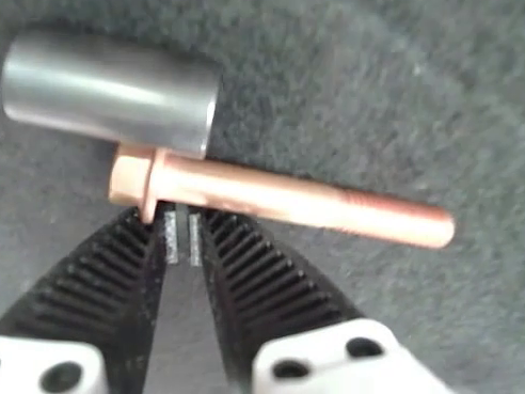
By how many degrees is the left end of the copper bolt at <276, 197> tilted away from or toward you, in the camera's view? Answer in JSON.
{"direction": "toward", "degrees": 10}
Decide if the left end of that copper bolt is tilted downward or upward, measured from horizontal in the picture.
up
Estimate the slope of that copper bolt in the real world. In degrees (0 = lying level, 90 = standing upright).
5°
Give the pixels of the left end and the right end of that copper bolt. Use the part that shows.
<112, 167> and <454, 231>
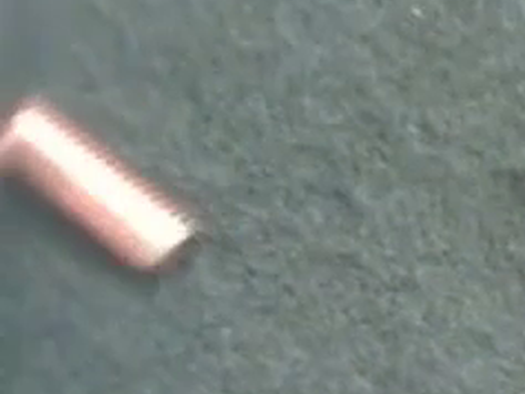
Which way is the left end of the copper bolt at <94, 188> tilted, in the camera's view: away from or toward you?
away
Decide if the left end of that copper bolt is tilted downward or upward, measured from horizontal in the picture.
up
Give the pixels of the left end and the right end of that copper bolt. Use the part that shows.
<6, 114> and <177, 256>
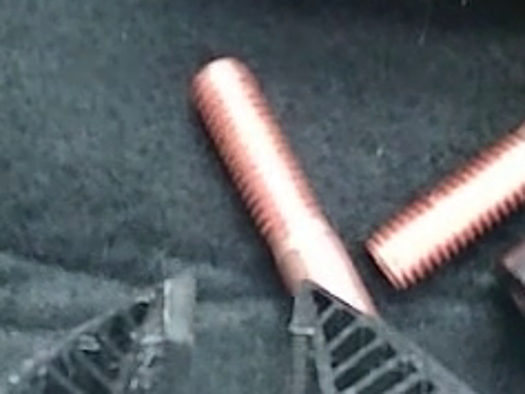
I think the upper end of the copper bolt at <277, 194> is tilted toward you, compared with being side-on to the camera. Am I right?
no
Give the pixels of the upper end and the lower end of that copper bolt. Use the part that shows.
<203, 66> and <352, 323>
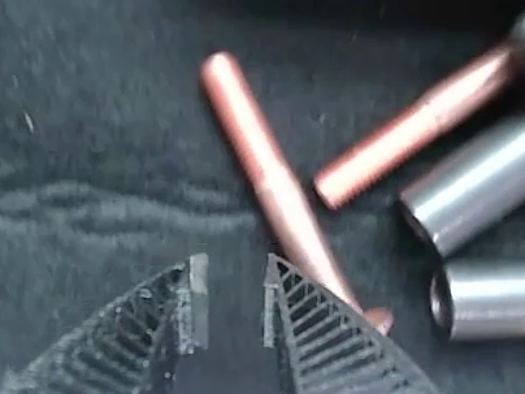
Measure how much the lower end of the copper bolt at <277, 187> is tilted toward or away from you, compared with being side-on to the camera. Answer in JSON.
{"direction": "none", "degrees": 0}
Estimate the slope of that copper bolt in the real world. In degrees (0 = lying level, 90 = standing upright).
5°
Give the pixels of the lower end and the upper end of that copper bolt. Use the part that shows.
<346, 320> and <210, 56>
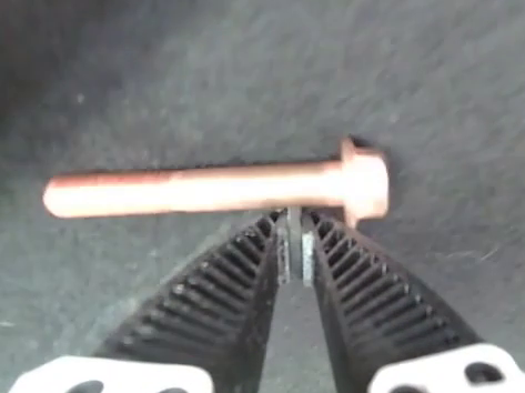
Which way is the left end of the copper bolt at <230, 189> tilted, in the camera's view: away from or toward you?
away
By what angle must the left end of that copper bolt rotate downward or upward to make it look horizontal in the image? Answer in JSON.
{"turn": "up", "degrees": 3}
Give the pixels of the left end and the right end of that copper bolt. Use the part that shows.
<43, 199> and <388, 180>
